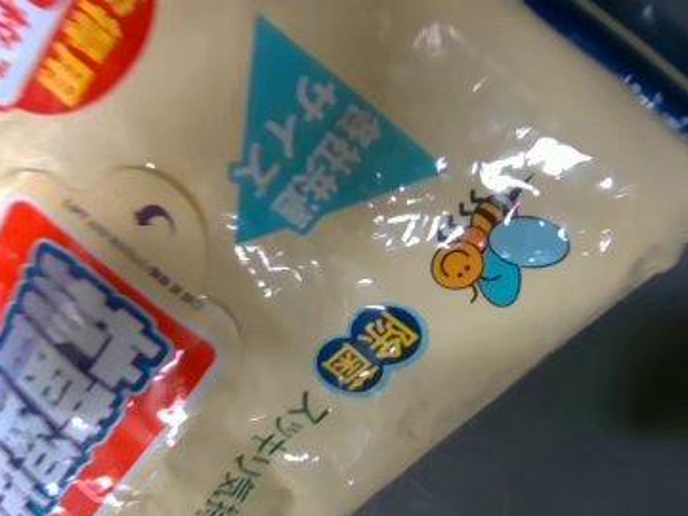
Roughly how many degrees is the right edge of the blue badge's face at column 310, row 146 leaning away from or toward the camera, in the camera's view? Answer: toward by 4 degrees
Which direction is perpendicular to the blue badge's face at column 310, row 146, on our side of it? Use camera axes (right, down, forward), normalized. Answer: (-0.02, 0.15, -0.99)
